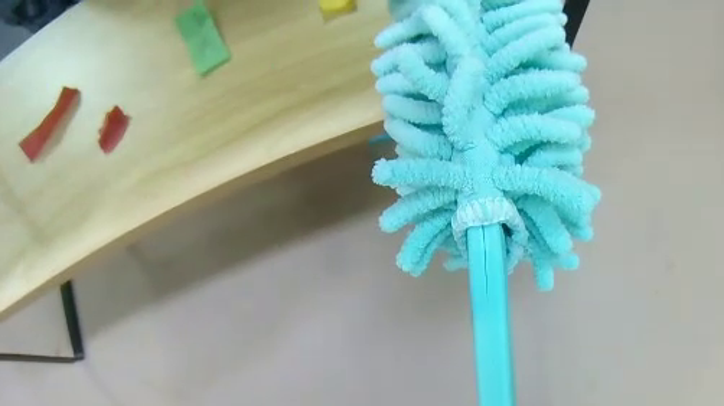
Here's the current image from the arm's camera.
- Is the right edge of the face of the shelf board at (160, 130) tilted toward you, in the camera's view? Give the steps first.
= Normal (right, down, forward): (-0.15, -0.32, -0.94)
Result: yes
